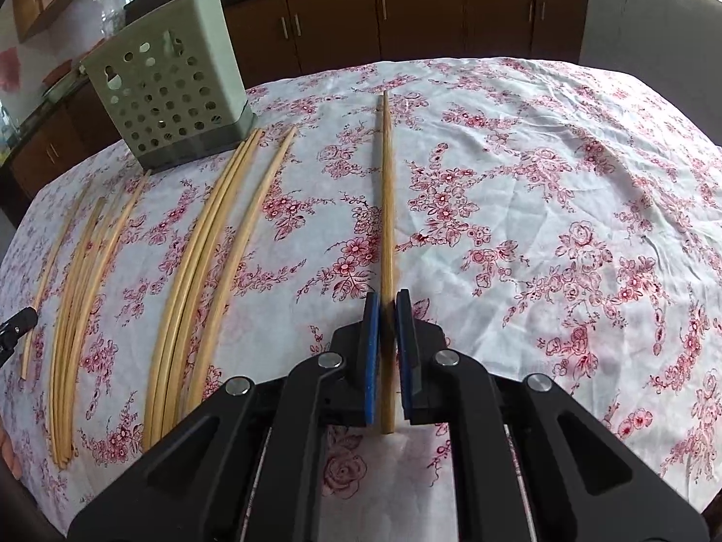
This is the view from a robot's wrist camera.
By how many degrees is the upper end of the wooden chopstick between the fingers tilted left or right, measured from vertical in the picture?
0°.
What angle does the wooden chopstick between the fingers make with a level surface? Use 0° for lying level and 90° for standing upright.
0°.
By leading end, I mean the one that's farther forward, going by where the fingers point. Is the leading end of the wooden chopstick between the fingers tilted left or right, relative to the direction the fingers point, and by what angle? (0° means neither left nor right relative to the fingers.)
0°.
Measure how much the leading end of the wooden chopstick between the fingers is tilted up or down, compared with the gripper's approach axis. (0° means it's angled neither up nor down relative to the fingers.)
34° up.
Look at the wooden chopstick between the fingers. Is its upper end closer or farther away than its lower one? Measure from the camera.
Farther away.
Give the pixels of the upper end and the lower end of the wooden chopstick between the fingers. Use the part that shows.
x=387, y=91 and x=387, y=433
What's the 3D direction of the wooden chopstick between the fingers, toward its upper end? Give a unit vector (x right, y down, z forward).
x=0.05, y=-0.84, z=0.53
